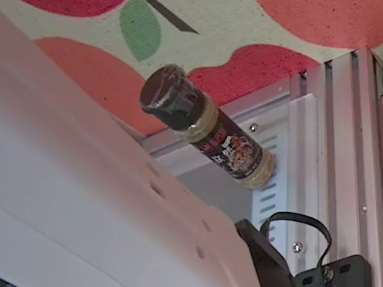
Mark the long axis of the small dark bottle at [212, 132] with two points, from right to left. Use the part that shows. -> [268, 180] and [148, 77]
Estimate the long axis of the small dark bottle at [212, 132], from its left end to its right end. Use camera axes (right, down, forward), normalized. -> [0.69, 0.55, 0.47]
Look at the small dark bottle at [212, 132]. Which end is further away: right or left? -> Right
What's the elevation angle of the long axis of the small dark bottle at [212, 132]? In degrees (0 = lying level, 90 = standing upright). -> 88°
